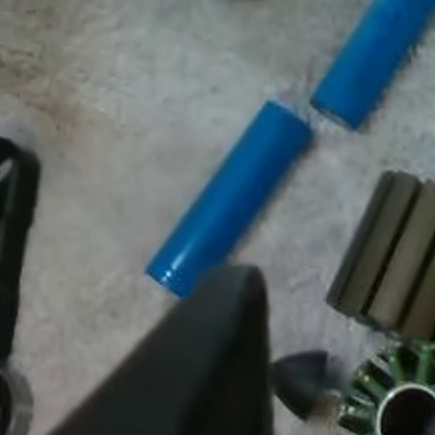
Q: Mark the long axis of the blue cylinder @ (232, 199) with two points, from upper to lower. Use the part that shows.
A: (292, 112) and (168, 289)
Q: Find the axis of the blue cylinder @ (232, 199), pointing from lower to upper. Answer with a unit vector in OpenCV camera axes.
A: (0.57, -0.82, 0.02)
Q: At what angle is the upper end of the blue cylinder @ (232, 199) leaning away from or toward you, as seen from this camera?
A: Away by 2 degrees.
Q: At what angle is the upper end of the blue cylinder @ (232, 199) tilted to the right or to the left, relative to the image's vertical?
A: Right by 35 degrees.
